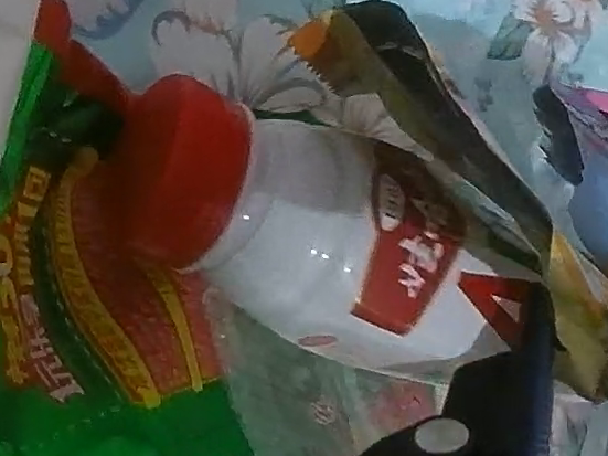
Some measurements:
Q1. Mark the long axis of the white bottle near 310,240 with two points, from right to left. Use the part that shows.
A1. 510,348 and 121,119

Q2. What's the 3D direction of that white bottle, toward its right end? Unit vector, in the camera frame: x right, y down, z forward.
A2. (0.78, 0.45, 0.43)

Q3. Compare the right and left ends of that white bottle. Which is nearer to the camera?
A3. Left

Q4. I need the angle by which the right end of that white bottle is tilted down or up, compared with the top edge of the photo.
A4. Down by 31°

